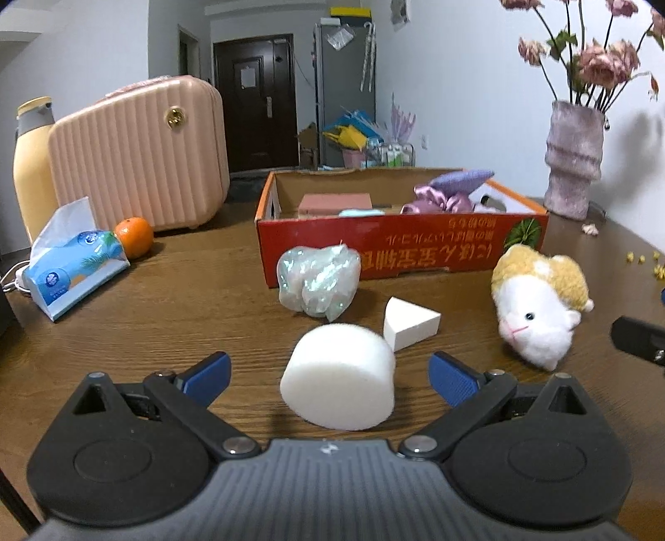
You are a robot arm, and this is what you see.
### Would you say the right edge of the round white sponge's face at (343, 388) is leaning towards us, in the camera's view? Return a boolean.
True

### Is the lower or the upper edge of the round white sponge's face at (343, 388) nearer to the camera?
Upper.

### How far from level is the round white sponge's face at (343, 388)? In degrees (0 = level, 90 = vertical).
88°.

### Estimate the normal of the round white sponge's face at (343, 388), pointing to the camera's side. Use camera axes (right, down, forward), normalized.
(-0.22, 0.44, -0.87)

